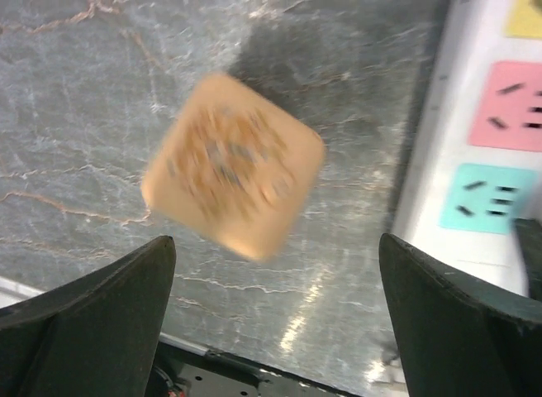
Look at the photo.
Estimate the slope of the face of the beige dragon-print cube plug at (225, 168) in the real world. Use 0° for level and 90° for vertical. 32 degrees
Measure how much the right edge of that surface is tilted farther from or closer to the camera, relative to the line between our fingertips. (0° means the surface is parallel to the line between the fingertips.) 7 degrees farther from the camera
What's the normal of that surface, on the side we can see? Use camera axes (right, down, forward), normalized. (0.10, 0.03, -0.99)
